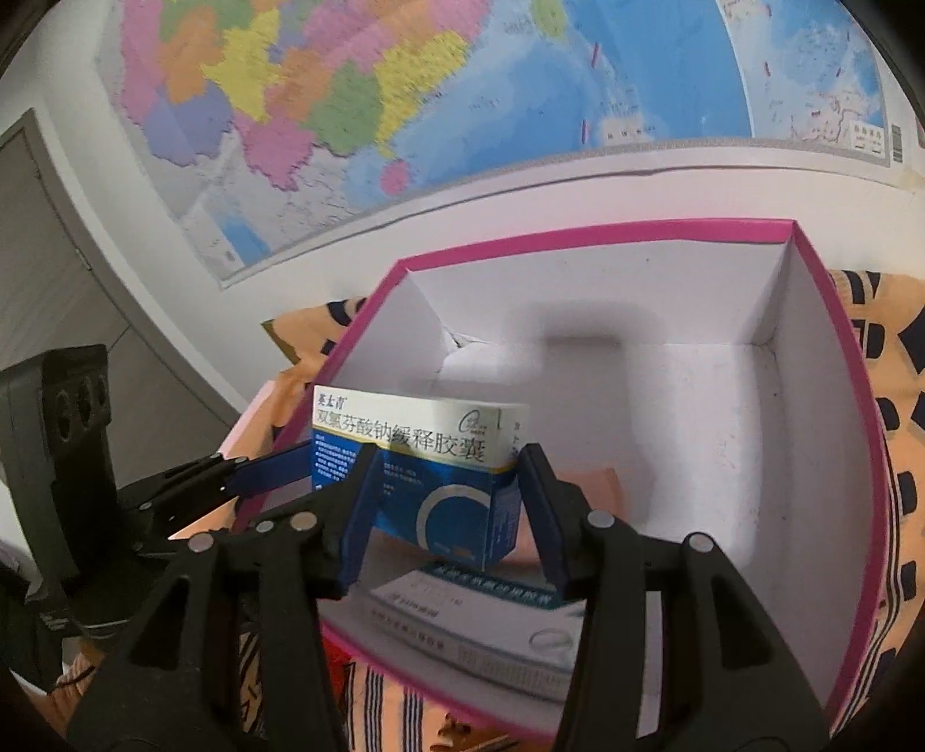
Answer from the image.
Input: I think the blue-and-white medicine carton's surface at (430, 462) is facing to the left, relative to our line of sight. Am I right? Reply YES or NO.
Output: YES
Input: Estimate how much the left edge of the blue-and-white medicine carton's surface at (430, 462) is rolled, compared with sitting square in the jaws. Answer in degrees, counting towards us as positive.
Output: -34
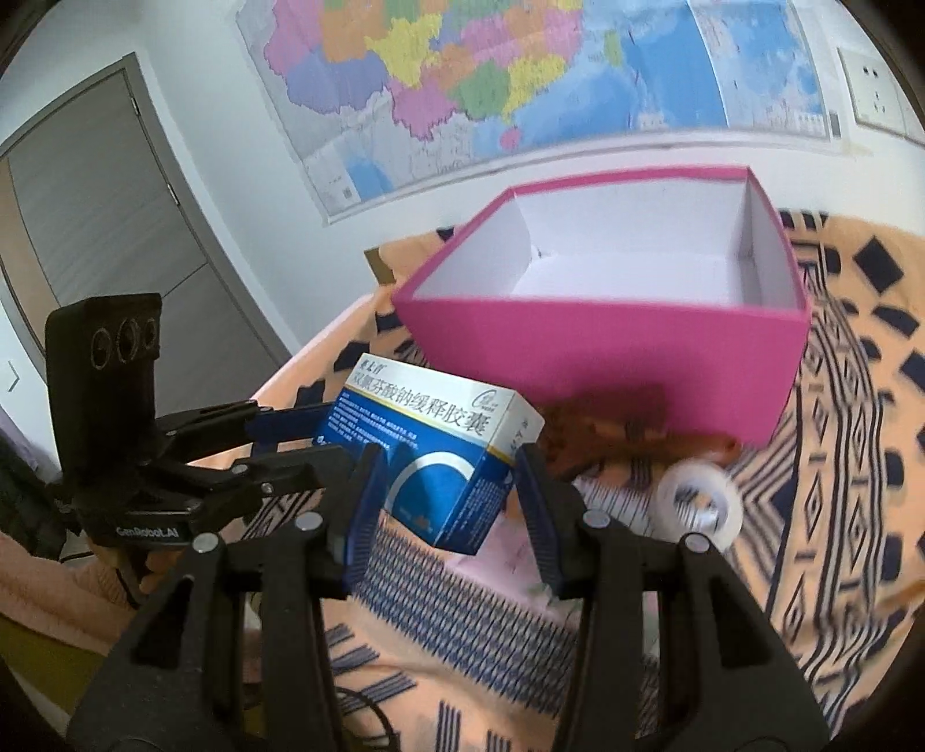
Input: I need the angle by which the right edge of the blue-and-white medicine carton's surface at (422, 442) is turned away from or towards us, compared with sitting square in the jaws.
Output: 37 deg towards
